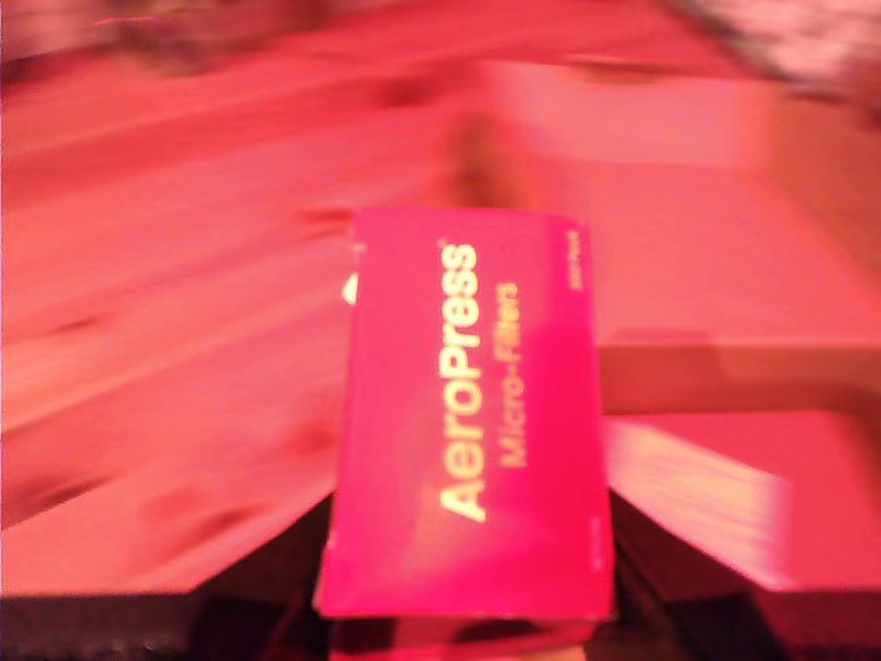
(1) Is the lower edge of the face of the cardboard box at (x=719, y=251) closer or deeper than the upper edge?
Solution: Closer
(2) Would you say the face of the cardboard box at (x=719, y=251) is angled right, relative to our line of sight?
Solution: Yes
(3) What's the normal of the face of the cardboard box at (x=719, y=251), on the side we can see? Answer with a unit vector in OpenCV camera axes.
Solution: [0.11, -0.64, -0.76]
